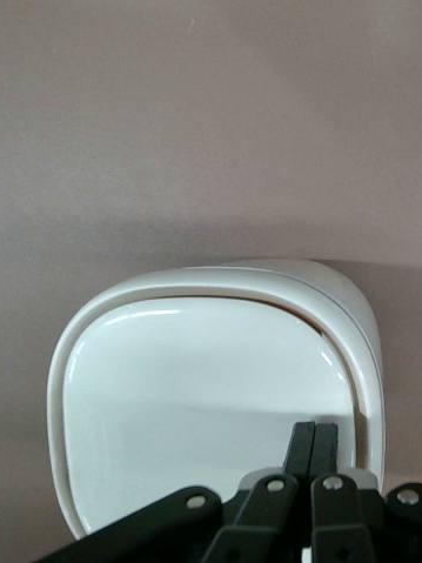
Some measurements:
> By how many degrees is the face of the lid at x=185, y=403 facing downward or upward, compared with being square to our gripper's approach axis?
1 degree downward
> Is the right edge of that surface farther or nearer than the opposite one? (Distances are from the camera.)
Nearer
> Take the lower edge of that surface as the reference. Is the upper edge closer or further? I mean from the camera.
Closer
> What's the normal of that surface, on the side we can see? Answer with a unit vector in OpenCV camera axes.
(-0.37, 0.14, -0.92)
